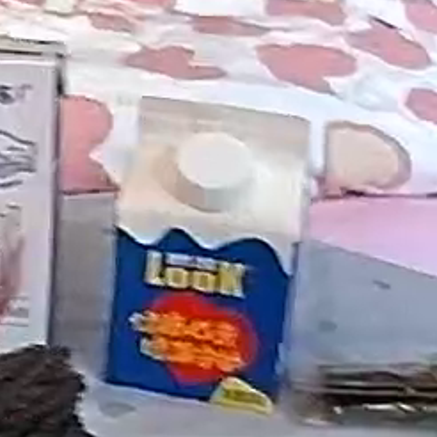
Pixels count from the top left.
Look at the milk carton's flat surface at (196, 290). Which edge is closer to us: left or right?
right
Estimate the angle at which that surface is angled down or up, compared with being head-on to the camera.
21° down
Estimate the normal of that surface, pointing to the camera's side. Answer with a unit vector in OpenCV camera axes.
[-0.11, 0.30, -0.95]
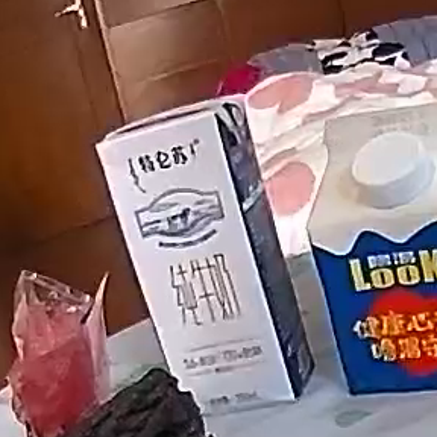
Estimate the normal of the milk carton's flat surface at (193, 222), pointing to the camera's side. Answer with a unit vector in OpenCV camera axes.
[-0.30, 0.33, -0.89]
